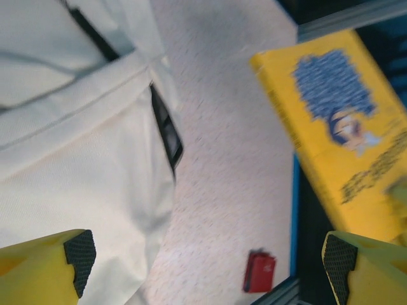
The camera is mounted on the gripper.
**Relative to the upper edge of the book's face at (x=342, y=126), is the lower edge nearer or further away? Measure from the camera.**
nearer

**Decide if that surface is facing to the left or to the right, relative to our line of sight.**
right

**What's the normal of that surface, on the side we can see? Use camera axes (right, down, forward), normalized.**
(0.26, -0.26, -0.93)

